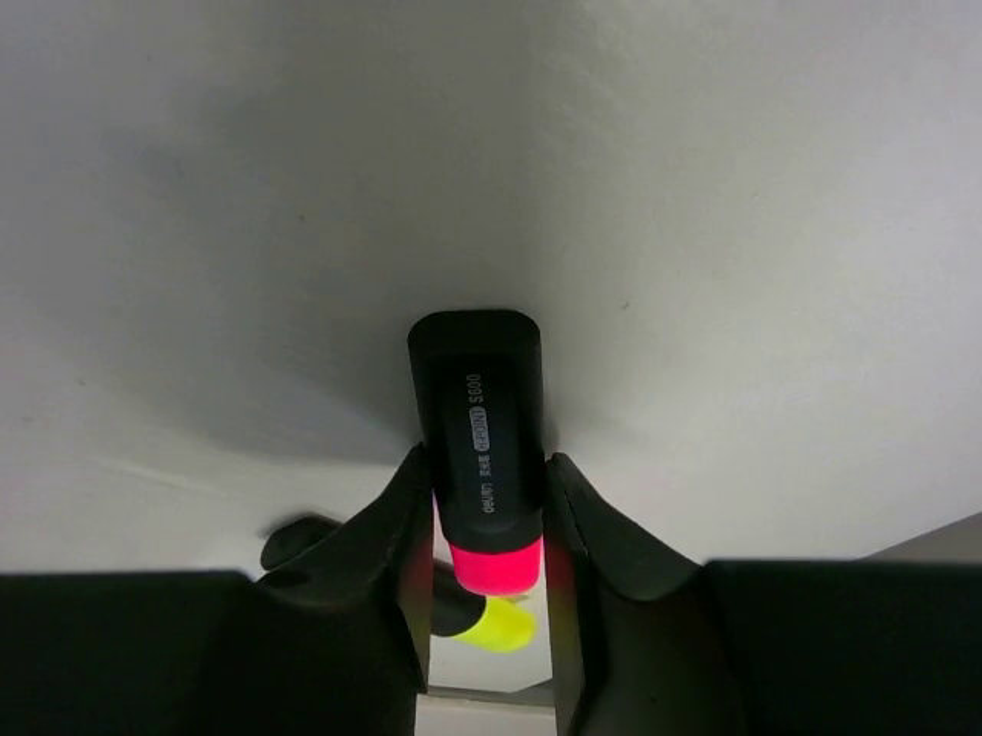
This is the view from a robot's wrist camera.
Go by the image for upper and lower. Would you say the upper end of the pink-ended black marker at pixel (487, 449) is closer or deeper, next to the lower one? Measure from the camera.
closer

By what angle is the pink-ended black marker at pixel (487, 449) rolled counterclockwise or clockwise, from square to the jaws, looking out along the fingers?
2 deg counterclockwise

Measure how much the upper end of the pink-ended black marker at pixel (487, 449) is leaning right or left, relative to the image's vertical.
4 deg left

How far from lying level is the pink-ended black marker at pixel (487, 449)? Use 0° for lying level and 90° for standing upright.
11 deg

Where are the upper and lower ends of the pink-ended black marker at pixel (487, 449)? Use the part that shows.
(477, 310) and (498, 595)

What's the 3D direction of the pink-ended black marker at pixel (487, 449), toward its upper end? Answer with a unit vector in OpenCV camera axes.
(-0.05, -0.78, -0.62)

